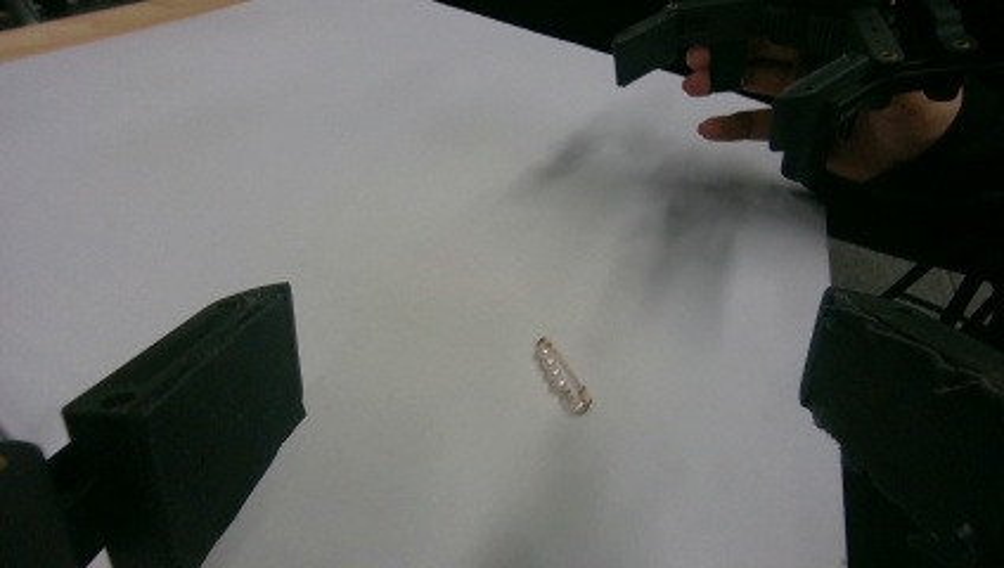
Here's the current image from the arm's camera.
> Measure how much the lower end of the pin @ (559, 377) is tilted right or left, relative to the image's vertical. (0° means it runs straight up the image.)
33 degrees right
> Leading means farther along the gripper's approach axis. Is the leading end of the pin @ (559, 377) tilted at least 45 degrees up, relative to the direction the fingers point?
No
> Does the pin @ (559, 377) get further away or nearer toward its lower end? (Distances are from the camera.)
Nearer
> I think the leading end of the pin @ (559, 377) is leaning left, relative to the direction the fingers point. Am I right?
Yes
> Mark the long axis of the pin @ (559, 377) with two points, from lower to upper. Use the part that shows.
(583, 414) and (536, 340)
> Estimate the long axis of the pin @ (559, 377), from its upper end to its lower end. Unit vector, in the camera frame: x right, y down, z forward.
(0.44, 0.67, -0.59)
